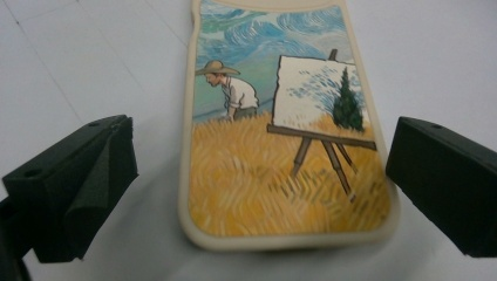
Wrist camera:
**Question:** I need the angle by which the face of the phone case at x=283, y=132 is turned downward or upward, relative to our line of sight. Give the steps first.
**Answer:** Normal (right, down, forward): [0.06, -0.40, -0.91]
Result: Up by 26 deg

